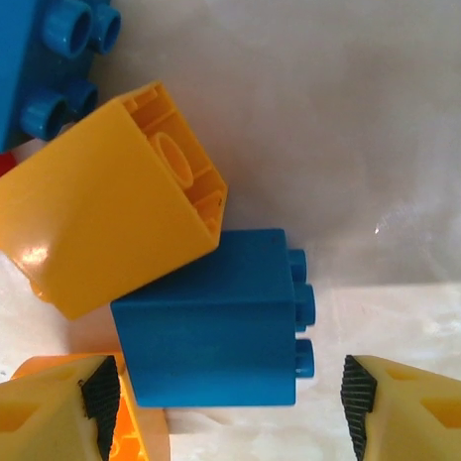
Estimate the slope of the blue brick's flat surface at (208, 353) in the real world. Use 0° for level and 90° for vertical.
2°
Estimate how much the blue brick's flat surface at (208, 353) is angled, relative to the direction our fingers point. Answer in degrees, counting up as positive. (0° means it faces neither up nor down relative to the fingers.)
-1
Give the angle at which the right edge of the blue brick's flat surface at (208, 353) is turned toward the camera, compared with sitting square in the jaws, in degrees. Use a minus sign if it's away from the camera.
2
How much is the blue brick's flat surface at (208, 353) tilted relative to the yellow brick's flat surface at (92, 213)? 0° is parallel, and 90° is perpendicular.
3°
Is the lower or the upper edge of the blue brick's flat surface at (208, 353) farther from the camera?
lower
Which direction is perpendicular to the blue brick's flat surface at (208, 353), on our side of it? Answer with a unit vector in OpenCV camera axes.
(-0.02, 0.46, -0.89)
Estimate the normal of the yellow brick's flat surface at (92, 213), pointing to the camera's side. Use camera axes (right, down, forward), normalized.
(-0.02, 0.43, -0.90)
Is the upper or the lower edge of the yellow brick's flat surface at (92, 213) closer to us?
upper
